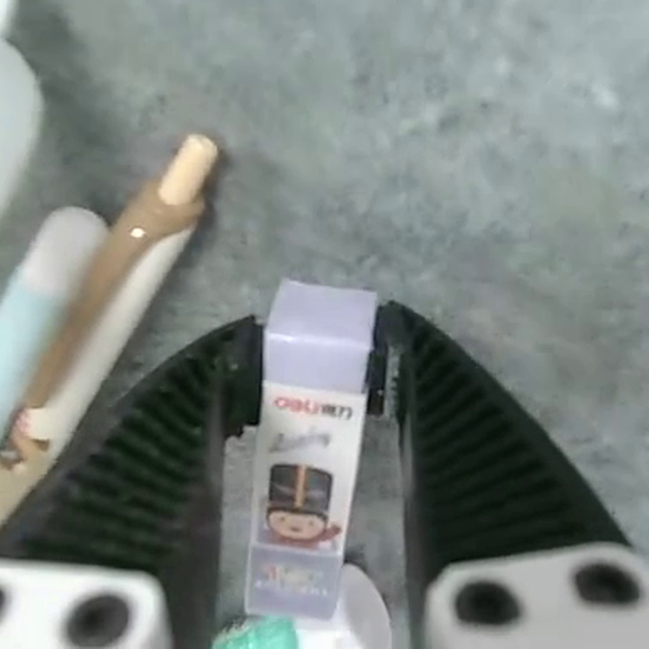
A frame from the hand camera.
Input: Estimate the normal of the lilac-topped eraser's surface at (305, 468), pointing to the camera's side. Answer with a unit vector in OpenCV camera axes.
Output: (-0.09, 0.45, -0.89)
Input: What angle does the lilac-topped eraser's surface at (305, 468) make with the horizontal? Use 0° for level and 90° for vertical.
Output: 1 deg
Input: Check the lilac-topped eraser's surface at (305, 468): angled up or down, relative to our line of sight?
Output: down
